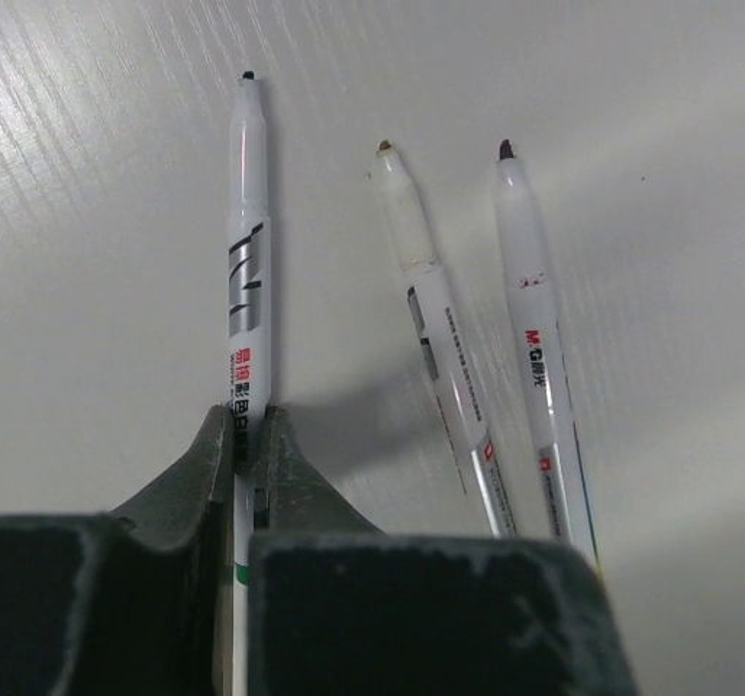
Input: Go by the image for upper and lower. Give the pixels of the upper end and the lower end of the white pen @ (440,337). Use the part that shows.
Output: (380,143) and (501,538)
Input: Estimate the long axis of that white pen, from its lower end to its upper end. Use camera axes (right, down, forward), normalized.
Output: x=-0.31, y=-0.90, z=-0.31
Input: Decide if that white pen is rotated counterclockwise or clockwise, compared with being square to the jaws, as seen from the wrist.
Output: Counterclockwise.
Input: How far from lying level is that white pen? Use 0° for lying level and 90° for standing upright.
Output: 0°.
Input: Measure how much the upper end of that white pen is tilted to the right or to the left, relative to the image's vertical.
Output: To the left by 17°.
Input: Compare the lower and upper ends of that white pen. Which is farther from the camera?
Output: The lower end.
